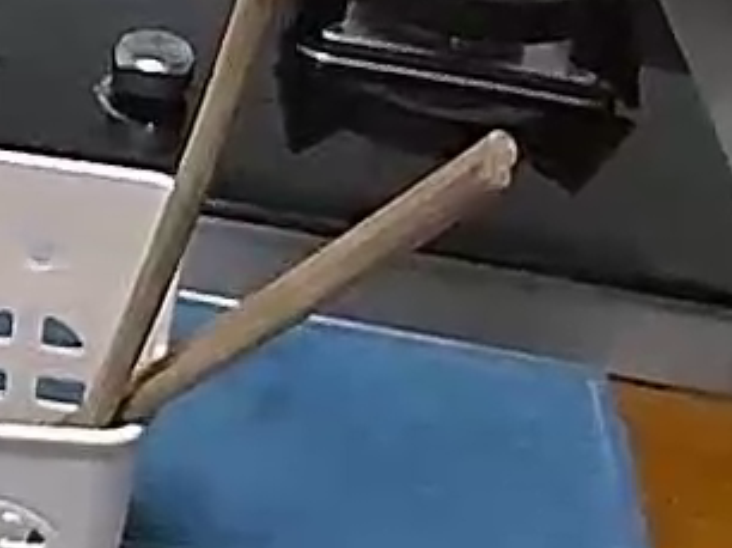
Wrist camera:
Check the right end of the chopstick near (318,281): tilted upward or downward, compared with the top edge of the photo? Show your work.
Ends: right (517,145); left (113,411)
Result: upward
